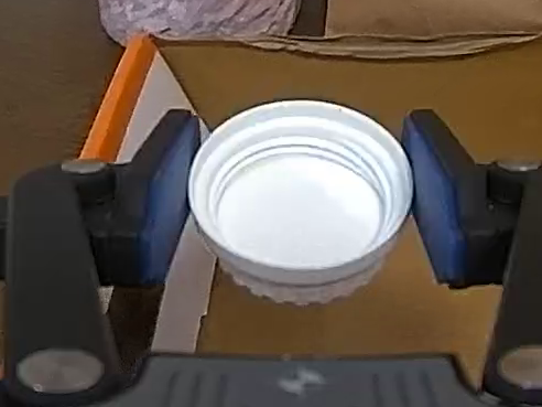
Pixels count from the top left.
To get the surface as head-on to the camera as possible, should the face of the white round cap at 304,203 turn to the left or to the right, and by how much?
Turn it 2 deg right.

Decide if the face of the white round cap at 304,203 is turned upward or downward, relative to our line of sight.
Up.

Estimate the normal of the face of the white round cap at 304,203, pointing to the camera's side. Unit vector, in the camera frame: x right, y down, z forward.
(-0.06, -0.48, -0.87)

